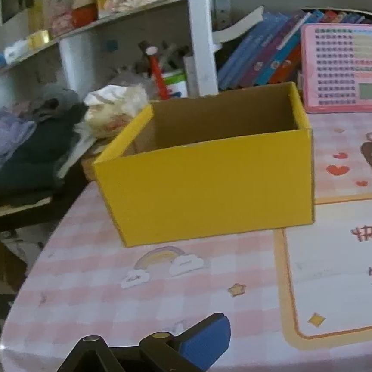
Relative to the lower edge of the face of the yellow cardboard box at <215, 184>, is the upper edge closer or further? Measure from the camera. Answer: Closer
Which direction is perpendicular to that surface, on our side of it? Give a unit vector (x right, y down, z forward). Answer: x=-0.19, y=0.52, z=-0.84
